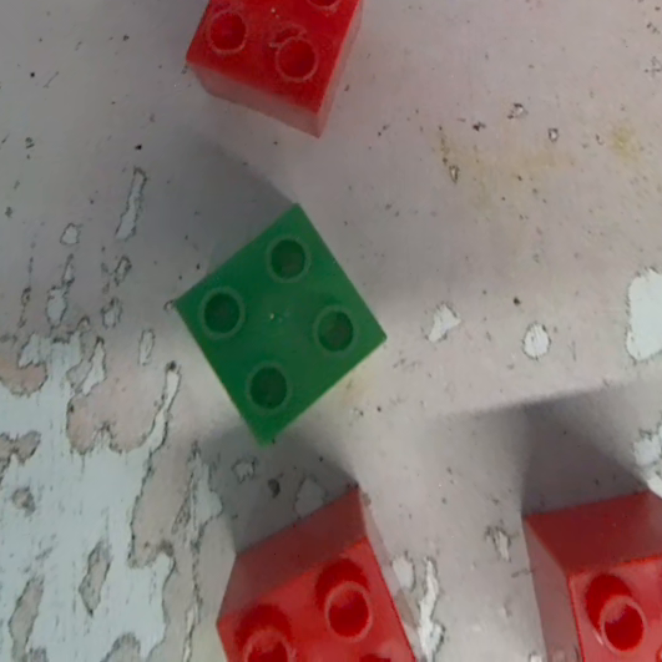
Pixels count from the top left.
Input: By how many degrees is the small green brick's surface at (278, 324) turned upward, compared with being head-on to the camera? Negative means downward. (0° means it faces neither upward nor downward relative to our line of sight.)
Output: -7
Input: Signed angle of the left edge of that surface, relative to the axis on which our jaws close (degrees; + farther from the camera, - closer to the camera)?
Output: -1
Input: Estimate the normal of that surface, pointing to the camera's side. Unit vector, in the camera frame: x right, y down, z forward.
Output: (-0.02, 0.12, -0.99)
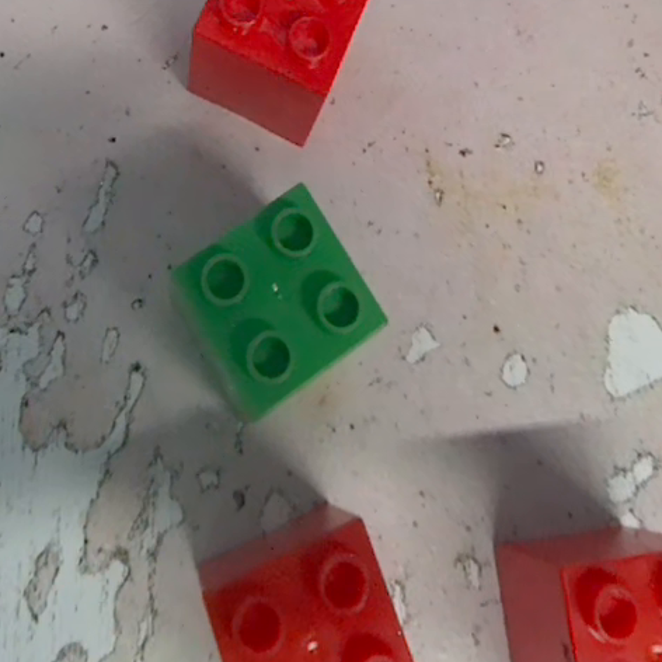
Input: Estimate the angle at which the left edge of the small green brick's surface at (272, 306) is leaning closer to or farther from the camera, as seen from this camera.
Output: 7° closer
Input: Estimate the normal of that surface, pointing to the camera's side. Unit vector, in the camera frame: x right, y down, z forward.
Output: (0.17, -0.09, -0.98)
